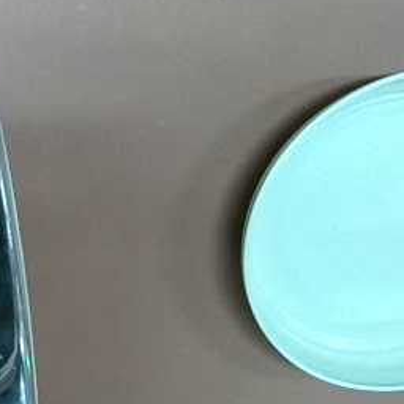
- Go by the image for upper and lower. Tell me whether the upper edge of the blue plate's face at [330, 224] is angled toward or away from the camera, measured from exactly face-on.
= Toward.
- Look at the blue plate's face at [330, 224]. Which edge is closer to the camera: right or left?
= The left edge.
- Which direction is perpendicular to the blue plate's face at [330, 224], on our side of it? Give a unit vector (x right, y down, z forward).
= x=0.46, y=0.26, z=-0.85
